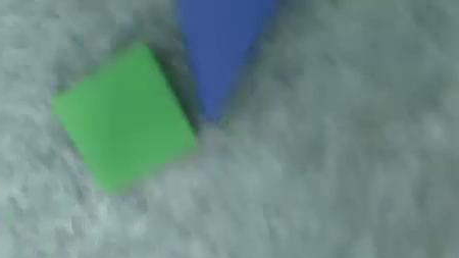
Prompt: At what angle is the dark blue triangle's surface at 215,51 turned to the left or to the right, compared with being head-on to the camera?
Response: 6° right.

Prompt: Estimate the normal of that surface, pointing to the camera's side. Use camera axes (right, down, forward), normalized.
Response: [0.14, 0.13, -0.98]

